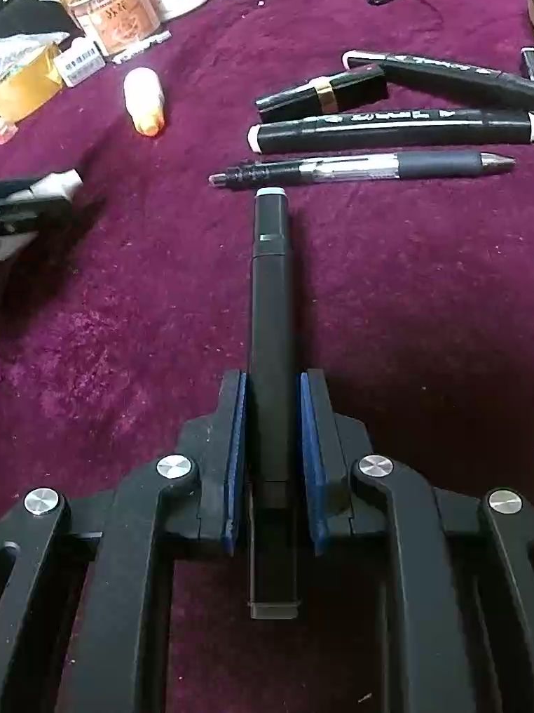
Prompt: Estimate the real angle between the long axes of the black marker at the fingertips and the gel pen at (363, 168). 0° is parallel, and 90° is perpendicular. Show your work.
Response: Ends: upper (274, 189); lower (273, 619)
Axis, lower to upper (right, down, forward): (0.01, -0.91, 0.42)
Other ends: right (516, 164); left (209, 180)
Other axis, left to right: (0.93, 0.06, -0.35)
Result: 79°

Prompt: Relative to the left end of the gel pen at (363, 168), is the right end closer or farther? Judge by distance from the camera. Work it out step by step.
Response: Ends: right (516, 164); left (209, 180)
Axis, left to right (right, down, forward): (0.93, 0.06, -0.35)
Result: closer

